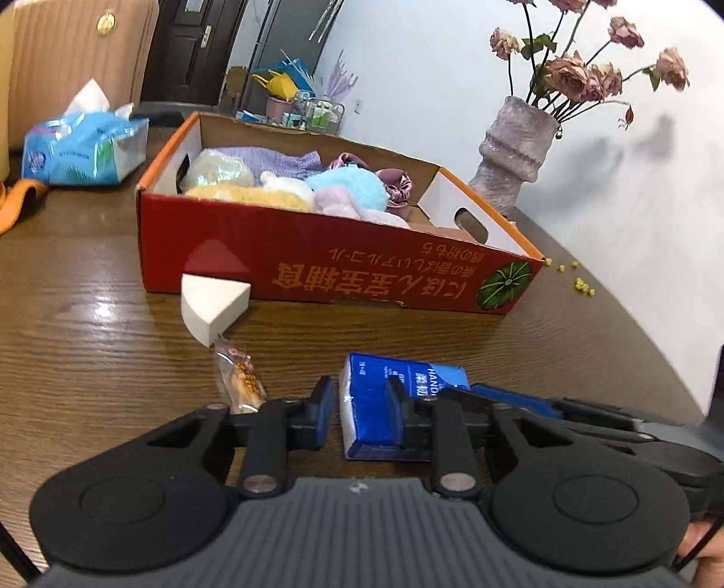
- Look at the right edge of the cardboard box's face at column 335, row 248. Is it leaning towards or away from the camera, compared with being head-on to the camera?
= Away.
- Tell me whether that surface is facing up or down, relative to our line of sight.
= Down.
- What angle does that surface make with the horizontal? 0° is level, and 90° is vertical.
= 89°.
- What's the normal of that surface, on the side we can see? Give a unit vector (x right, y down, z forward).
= x=0.27, y=0.68, z=-0.68
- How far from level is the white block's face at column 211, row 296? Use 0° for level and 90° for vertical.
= 1°.
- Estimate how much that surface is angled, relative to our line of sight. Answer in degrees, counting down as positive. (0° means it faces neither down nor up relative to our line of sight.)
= -47
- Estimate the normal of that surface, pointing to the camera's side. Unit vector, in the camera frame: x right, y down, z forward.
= x=0.33, y=-0.73, z=-0.60
